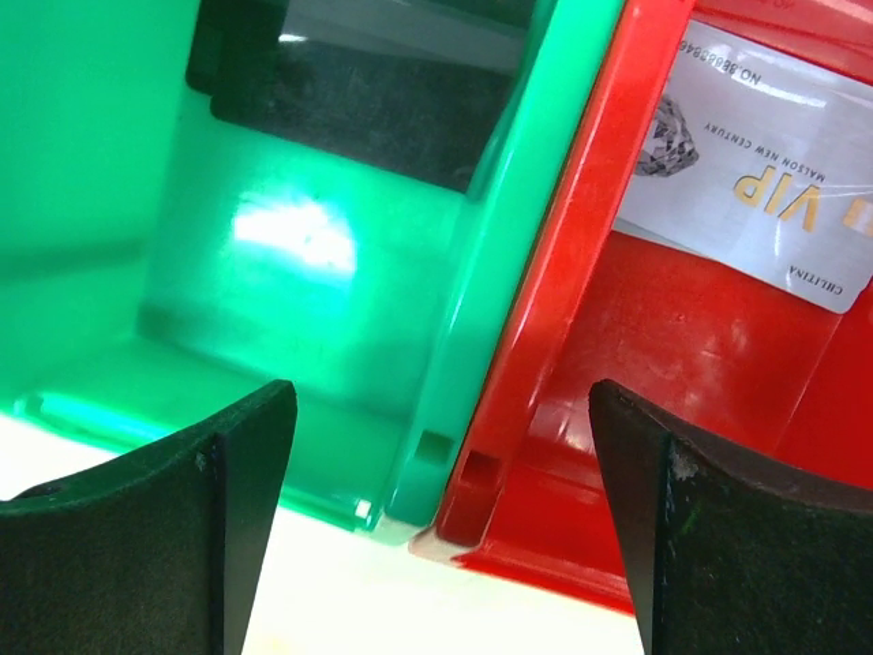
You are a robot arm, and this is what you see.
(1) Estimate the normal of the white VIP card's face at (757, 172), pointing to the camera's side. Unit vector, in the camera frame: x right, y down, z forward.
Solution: x=-0.07, y=0.22, z=-0.97
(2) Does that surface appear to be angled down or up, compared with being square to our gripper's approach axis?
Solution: Up
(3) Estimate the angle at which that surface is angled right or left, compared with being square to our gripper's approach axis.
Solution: Left by 4°
